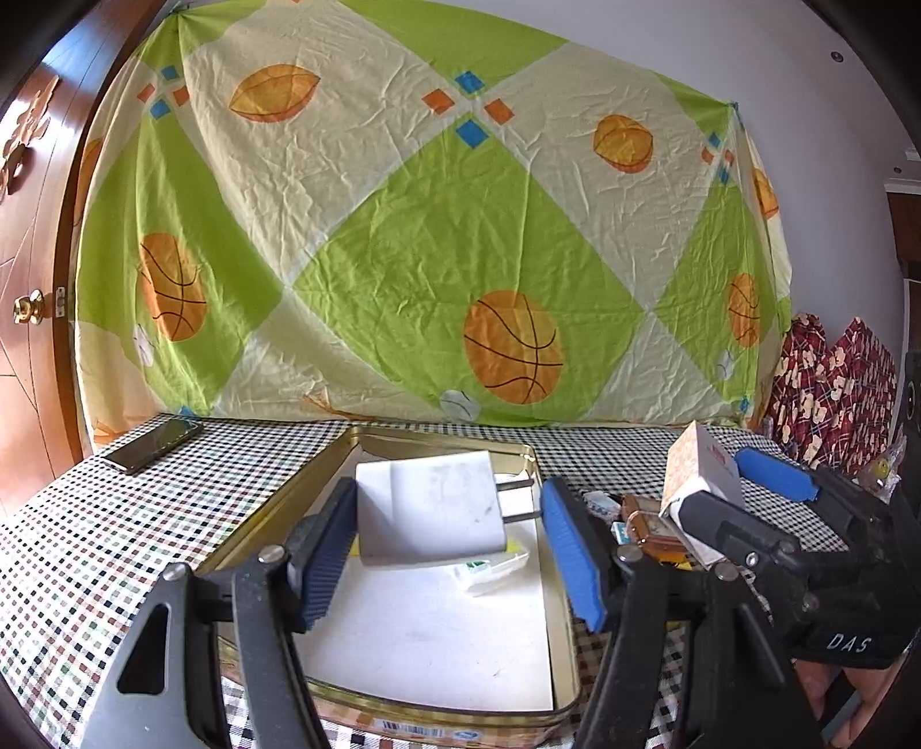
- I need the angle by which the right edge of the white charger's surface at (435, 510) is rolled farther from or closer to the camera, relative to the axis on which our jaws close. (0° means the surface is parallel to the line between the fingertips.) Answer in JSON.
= {"direction": "closer", "degrees": 1}
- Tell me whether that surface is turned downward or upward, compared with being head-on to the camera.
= Up.
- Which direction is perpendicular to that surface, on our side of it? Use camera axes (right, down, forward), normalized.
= x=0.03, y=-0.57, z=-0.82
